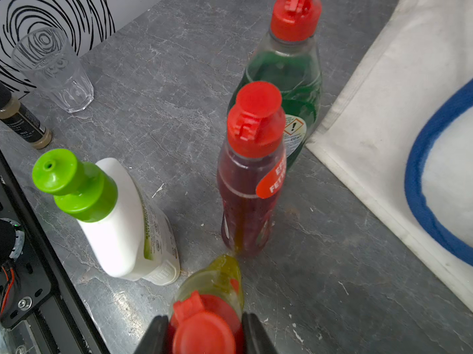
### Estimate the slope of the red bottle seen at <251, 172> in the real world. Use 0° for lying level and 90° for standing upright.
70°.

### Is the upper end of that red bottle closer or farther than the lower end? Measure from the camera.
Closer.

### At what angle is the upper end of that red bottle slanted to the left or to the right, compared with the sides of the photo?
Right by 6°.

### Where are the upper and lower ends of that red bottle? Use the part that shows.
<260, 81> and <243, 255>

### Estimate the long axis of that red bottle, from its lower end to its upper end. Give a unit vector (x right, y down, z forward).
(0.02, -0.73, -0.68)

